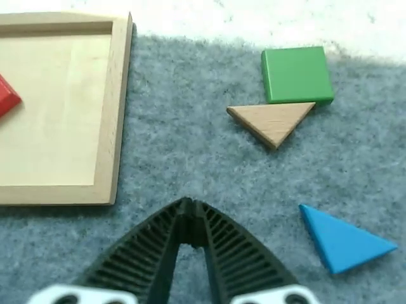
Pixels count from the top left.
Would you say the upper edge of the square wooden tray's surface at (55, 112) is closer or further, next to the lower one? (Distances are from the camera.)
further

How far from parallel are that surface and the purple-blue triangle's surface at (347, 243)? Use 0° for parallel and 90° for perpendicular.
1°

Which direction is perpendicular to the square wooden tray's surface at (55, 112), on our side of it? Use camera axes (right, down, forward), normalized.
(-0.05, -0.29, -0.96)

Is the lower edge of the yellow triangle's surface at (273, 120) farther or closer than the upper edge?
closer

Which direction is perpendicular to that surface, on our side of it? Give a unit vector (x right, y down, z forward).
(-0.04, -0.29, -0.96)

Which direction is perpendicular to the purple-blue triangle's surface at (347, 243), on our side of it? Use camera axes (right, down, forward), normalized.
(-0.05, -0.31, -0.95)

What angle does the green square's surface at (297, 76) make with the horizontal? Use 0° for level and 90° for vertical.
1°

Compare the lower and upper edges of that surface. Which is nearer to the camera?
the lower edge

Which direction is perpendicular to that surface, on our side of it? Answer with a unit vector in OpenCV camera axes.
(-0.06, -0.29, -0.95)

